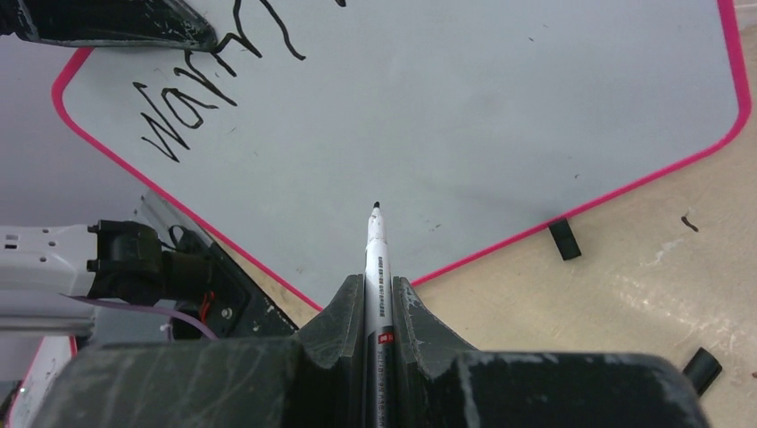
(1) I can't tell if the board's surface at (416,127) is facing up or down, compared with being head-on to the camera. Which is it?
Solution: Down.
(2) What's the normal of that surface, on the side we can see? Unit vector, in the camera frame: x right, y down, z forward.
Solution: (-0.06, 0.65, -0.76)
